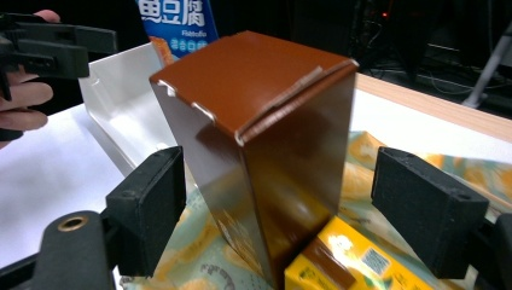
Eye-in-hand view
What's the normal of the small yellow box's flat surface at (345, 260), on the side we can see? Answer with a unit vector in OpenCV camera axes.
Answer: (-0.10, -0.76, -0.65)
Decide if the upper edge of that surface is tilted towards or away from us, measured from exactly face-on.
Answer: Away from us.
